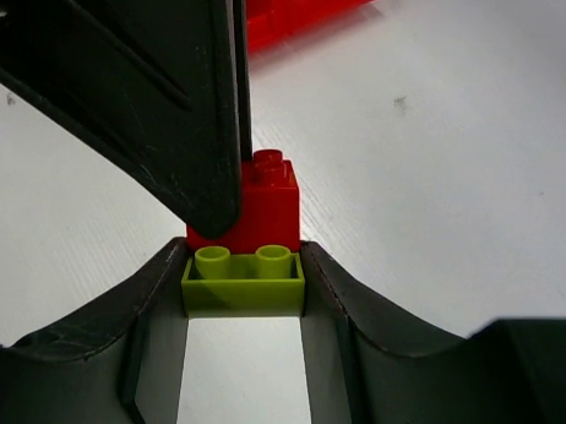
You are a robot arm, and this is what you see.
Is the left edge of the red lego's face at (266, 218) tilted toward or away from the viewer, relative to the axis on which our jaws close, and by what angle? Away from the viewer by 1 degree
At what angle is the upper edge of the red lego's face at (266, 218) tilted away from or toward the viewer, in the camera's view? Toward the viewer by 14 degrees
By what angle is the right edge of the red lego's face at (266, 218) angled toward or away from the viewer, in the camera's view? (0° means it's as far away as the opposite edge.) Away from the viewer by 1 degree
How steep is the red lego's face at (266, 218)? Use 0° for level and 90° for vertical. 36 degrees
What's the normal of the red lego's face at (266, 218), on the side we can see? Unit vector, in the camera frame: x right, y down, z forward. [0.05, 0.23, -0.97]
